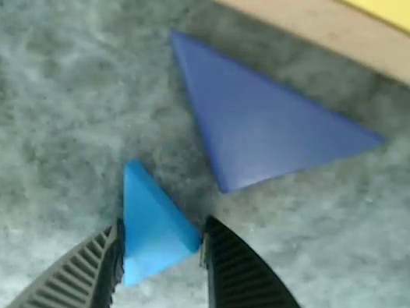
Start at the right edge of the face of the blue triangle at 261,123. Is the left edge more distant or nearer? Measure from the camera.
Nearer
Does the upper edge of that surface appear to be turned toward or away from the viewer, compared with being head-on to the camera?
Toward the viewer
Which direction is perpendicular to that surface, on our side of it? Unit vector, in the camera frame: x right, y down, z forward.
x=0.13, y=0.37, z=-0.92
